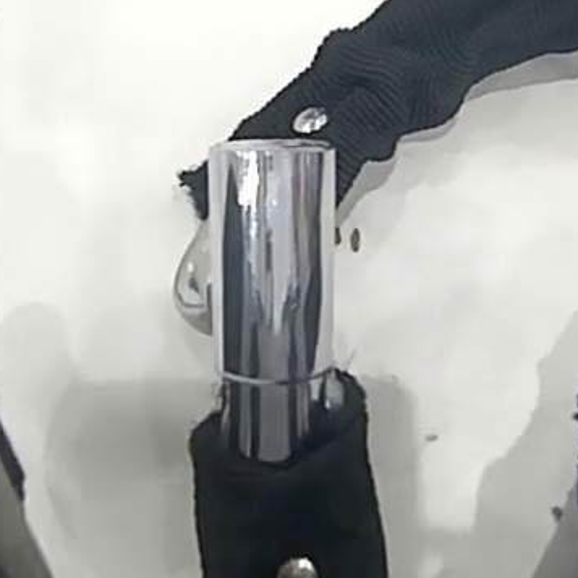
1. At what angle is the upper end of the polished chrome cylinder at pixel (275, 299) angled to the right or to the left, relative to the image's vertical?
To the right by 1°
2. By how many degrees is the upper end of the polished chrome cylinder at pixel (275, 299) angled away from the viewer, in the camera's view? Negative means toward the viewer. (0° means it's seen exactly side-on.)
-7
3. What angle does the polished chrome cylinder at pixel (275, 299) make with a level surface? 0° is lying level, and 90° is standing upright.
18°
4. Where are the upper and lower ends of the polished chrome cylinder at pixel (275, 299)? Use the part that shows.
(276, 141) and (274, 460)
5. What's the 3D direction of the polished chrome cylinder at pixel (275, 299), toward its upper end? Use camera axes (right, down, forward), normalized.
x=0.01, y=-1.00, z=-0.10
